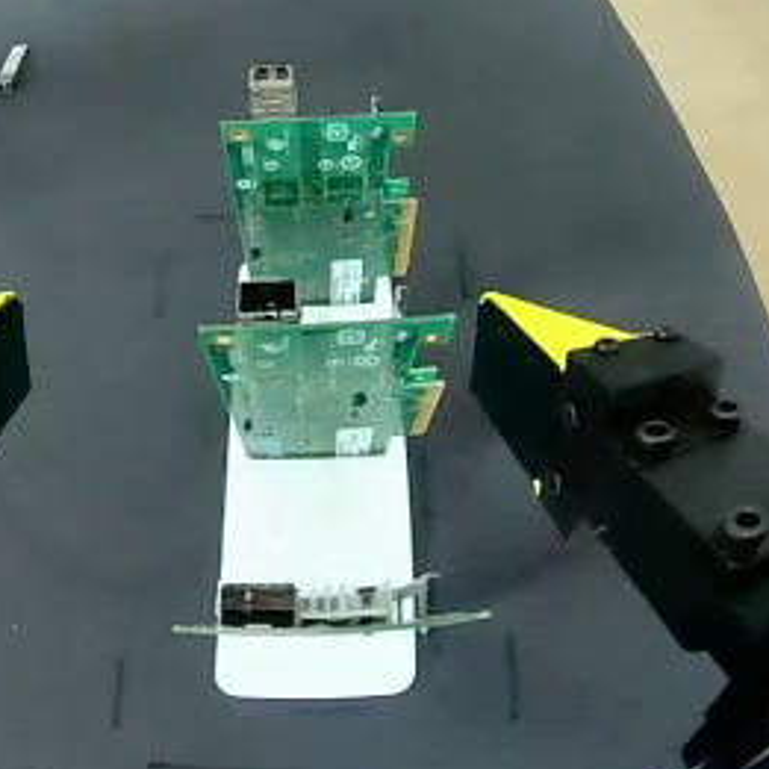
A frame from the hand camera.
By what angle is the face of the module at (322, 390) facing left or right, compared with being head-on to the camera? 2 degrees right
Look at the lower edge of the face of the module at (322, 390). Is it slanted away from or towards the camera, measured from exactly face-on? Away
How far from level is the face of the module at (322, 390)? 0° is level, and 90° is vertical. 90 degrees
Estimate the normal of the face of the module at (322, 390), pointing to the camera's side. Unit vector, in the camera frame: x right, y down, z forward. (0.07, 0.93, -0.36)
